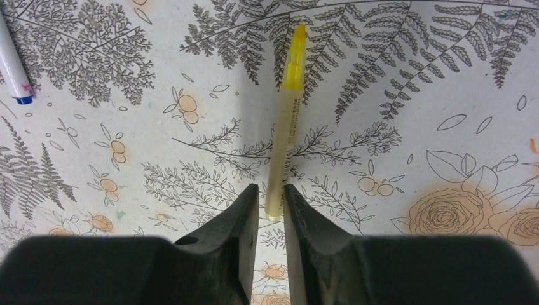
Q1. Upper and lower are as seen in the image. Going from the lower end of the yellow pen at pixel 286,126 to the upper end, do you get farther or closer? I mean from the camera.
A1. closer

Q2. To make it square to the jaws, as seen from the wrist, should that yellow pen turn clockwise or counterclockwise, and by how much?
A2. turn it 7 degrees counterclockwise

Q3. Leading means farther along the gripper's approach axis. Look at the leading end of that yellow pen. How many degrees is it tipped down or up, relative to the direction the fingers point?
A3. 70 degrees up

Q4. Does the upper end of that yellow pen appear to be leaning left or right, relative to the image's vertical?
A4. right

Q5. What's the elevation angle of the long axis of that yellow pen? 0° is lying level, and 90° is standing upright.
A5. 1 degree

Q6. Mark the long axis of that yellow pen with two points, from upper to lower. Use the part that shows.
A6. 301,24 and 271,220

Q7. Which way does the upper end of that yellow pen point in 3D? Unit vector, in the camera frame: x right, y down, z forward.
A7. [0.11, -0.86, -0.50]

